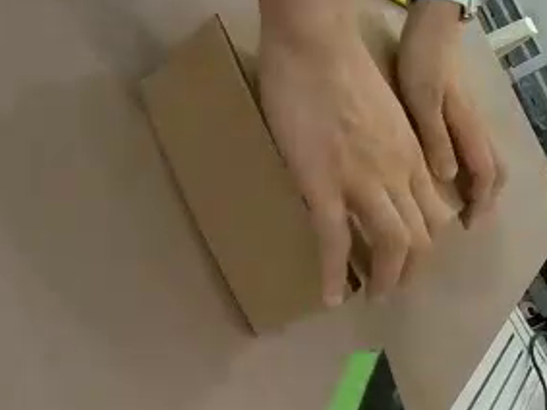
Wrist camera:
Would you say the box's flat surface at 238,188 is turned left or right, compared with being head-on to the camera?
left
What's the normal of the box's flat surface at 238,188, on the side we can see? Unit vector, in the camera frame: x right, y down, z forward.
(-0.51, 0.28, -0.82)
